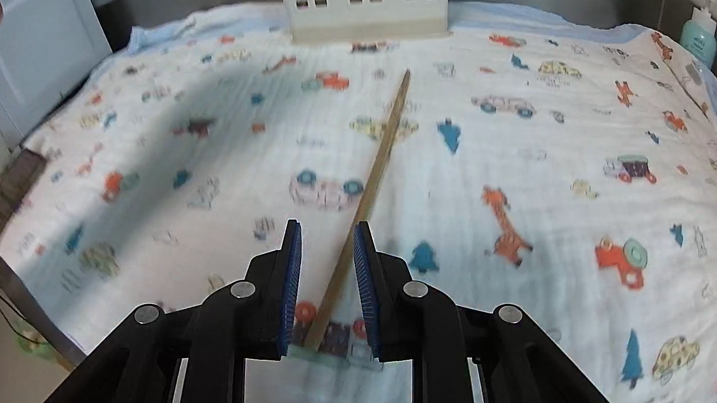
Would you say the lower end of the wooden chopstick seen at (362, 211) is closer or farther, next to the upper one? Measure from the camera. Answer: Closer.
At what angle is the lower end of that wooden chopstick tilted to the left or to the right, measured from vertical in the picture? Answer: Left by 20 degrees.
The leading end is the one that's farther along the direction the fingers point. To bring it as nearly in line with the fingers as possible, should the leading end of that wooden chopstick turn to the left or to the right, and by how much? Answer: Turn it left by 24 degrees.
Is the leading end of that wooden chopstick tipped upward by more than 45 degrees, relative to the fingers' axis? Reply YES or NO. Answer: NO
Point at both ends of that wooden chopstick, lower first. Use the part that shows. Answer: (308, 349) and (409, 69)
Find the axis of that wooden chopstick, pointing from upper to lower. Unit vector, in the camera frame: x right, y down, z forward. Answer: [-0.29, 0.78, -0.56]
